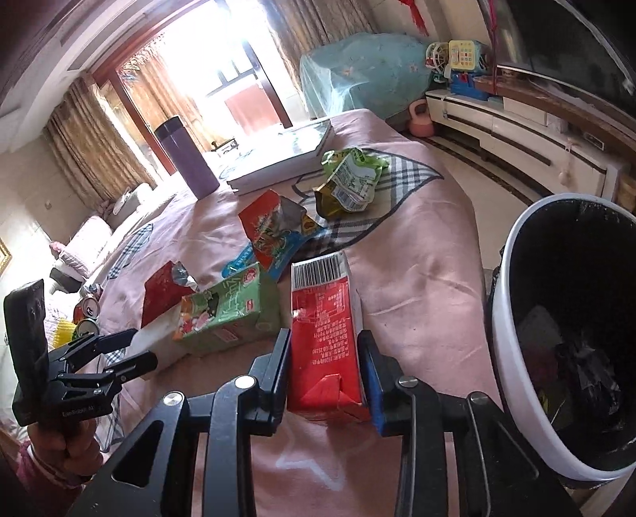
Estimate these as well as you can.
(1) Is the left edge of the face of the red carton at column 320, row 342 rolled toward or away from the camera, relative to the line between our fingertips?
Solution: Away
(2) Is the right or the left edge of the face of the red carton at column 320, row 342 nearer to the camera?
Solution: Right
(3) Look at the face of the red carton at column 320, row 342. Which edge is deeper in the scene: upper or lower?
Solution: Upper
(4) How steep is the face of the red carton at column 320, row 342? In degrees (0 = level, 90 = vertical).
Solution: 4°
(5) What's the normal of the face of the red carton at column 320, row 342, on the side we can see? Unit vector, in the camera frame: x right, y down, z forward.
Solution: [-0.31, -0.65, -0.69]
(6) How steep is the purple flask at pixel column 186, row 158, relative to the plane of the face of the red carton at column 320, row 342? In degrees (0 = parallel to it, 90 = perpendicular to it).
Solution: 83°
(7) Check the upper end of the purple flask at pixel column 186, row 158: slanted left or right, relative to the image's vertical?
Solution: Left
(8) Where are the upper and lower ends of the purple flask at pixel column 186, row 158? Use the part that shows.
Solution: column 165, row 121 and column 209, row 195
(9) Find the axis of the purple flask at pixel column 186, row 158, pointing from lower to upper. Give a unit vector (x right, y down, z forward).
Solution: [-0.37, -0.72, -0.59]
